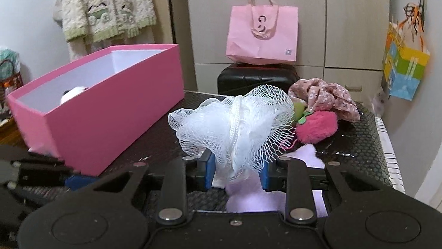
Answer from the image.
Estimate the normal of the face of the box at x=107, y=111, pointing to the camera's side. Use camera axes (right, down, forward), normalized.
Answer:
x=0.93, y=0.14, z=-0.34
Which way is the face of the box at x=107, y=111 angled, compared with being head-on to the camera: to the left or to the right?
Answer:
to the right
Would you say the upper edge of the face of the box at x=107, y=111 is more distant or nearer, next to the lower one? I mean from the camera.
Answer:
nearer
